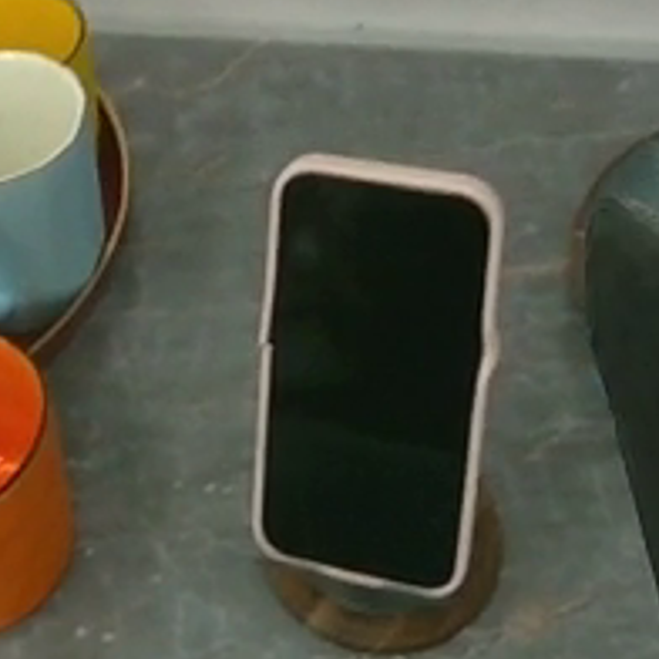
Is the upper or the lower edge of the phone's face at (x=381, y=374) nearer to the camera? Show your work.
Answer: Normal (right, down, forward): [-0.23, 0.43, -0.87]
Result: upper
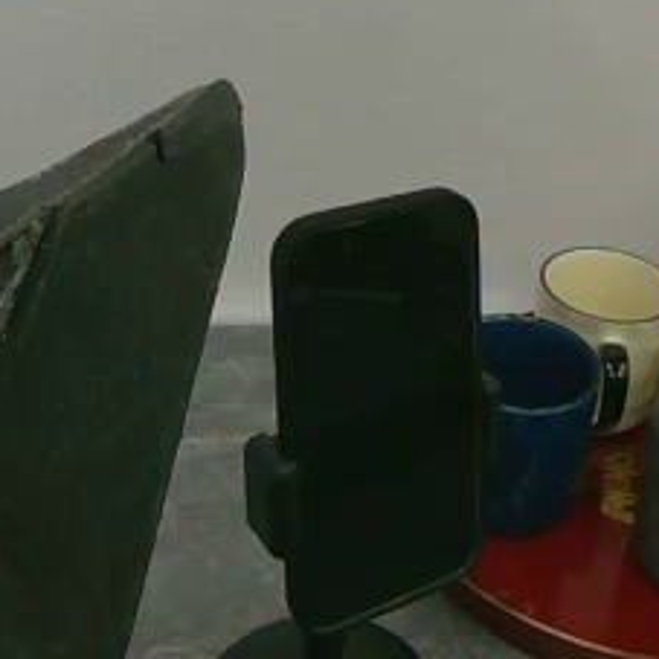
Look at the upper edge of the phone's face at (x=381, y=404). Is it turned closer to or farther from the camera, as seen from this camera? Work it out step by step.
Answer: Normal (right, down, forward): [0.39, 0.38, -0.84]
Result: closer
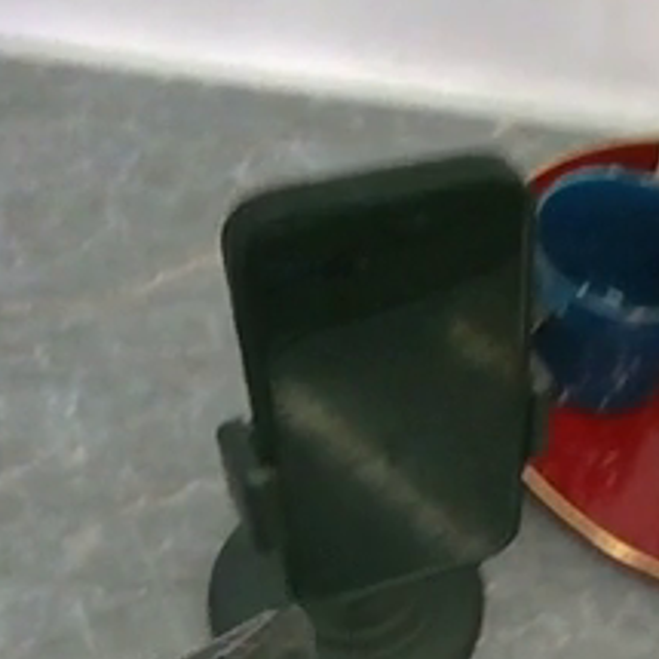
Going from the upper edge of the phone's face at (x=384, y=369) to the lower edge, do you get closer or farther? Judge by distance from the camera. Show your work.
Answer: Normal (right, down, forward): [0.25, 0.64, -0.73]
Result: farther
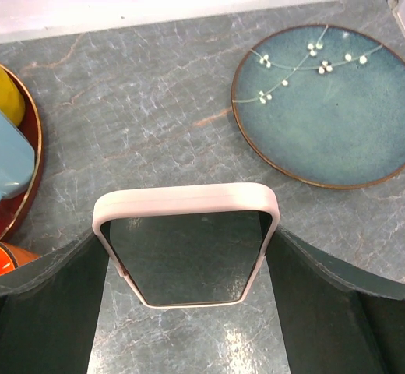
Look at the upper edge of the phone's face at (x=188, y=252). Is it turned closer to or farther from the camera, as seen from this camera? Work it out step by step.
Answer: Normal (right, down, forward): [0.05, 0.83, -0.56]
Result: closer
